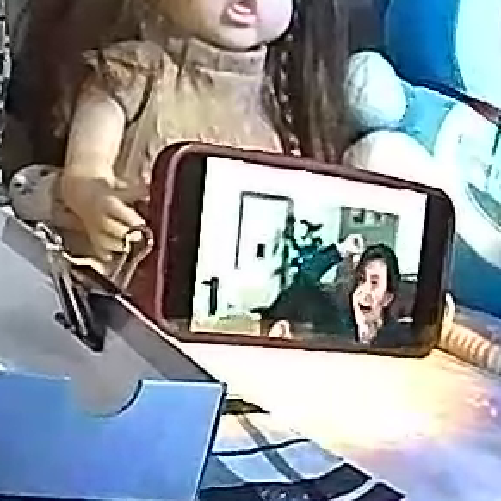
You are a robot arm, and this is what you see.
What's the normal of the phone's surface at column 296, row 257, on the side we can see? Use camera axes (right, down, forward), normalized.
(0.60, 0.09, -0.79)
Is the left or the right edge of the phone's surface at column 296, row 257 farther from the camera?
the right edge
